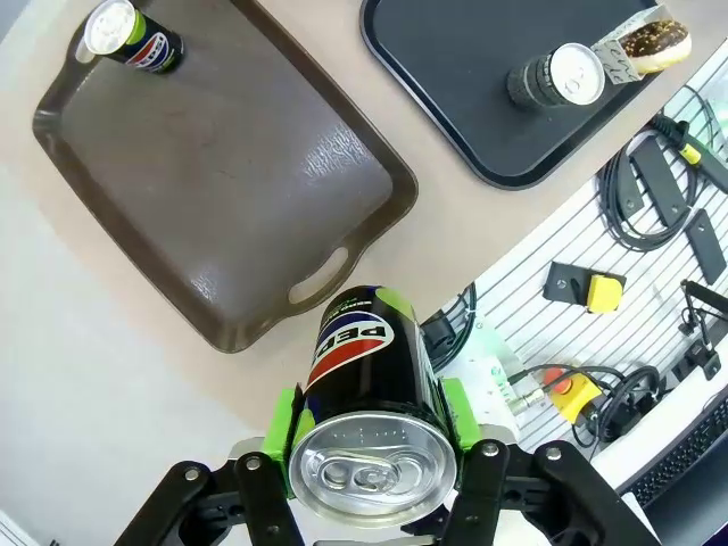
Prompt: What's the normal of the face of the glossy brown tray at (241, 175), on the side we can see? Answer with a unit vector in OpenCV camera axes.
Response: (0.02, 0.31, -0.95)

